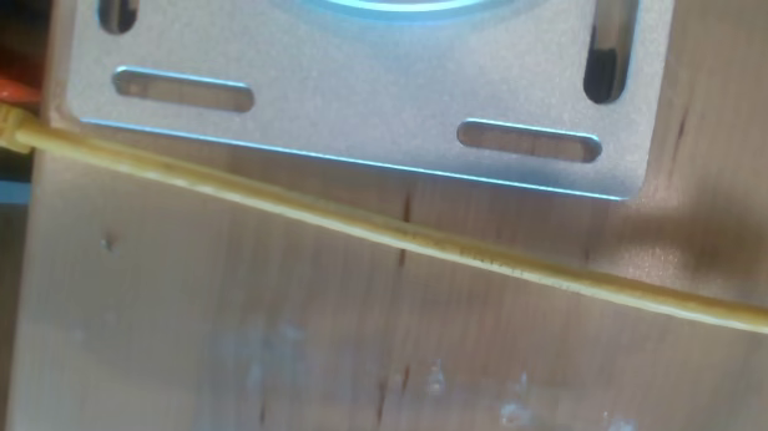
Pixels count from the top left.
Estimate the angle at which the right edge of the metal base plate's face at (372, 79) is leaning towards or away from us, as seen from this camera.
3 degrees towards
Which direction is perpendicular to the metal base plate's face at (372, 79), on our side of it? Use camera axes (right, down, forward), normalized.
x=-0.04, y=0.03, z=-1.00
